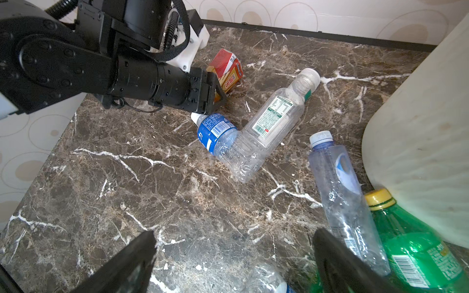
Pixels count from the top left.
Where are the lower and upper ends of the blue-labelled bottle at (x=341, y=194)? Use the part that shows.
(x=374, y=276) and (x=316, y=132)
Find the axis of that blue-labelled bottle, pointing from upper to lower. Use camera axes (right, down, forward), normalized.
[0.20, 0.92, -0.35]
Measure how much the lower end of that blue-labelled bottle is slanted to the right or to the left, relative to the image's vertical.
22 degrees to the right.
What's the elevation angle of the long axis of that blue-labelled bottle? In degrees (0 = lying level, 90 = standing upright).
1 degree.
